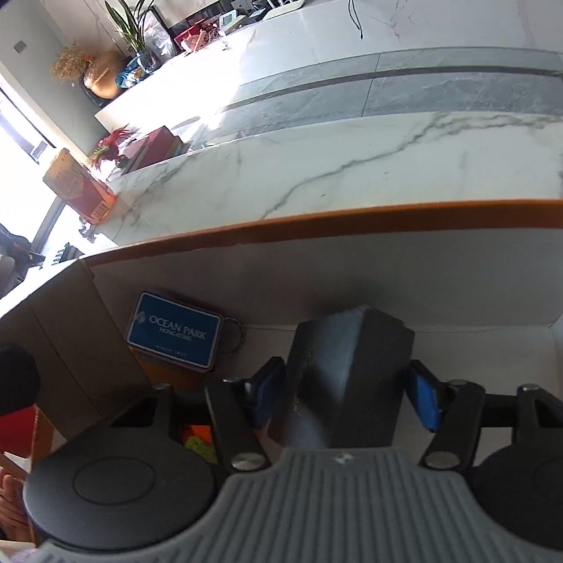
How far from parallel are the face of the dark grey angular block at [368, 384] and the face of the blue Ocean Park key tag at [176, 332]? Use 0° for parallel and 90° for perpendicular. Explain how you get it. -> Normal (right, down, forward): (0.29, -0.09, -0.95)
Other normal: (0.45, -0.31, -0.84)
Result: 17 degrees.
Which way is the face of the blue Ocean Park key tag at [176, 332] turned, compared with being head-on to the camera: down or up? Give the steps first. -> Normal (right, down, forward): (0.45, -0.31, -0.84)
Result: Up.
